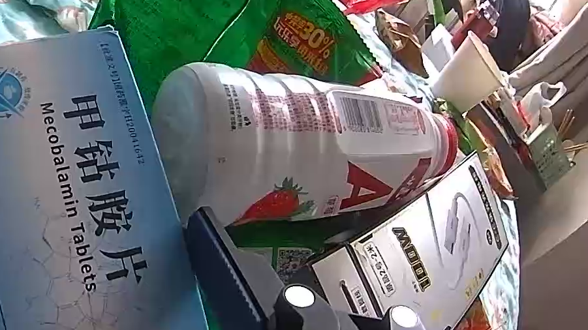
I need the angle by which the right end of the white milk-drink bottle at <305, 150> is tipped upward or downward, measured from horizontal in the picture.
Down by 5°
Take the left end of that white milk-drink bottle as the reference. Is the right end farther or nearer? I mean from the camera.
Farther
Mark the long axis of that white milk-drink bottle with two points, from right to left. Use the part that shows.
<456, 162> and <148, 137>
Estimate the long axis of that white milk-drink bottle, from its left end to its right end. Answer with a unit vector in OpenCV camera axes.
(0.78, 0.05, 0.62)
